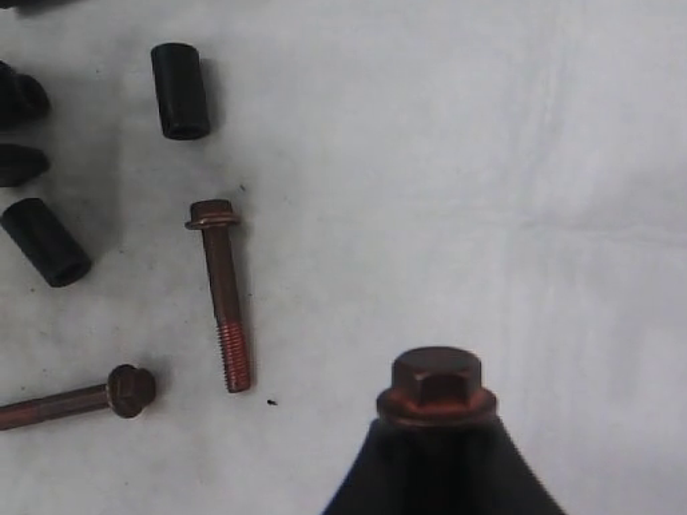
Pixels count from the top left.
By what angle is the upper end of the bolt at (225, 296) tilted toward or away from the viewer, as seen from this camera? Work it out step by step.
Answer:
Ends: upper (209, 201); lower (241, 392)
Axis, lower to upper (right, down, forward): [-0.17, -0.98, 0.06]
Result: away by 2 degrees
